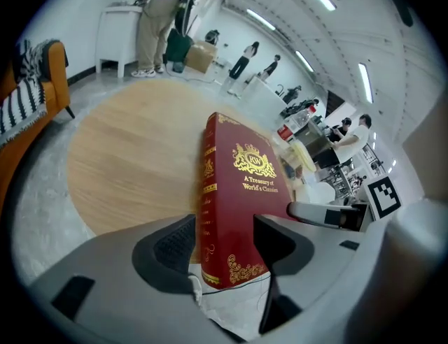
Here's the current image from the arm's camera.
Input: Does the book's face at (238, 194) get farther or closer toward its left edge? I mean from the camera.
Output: Closer.
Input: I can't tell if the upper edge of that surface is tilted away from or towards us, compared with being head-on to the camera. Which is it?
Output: Away from us.
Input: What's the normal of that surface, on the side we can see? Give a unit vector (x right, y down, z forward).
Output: [0.47, -0.43, -0.77]
